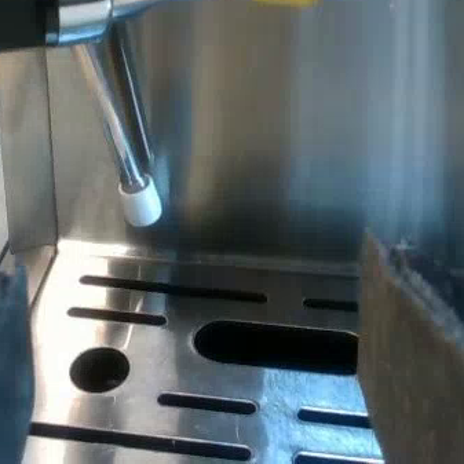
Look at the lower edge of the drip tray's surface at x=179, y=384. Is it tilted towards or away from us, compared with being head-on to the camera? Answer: towards us
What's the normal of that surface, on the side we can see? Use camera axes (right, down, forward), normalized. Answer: x=0.01, y=-0.79, z=-0.62
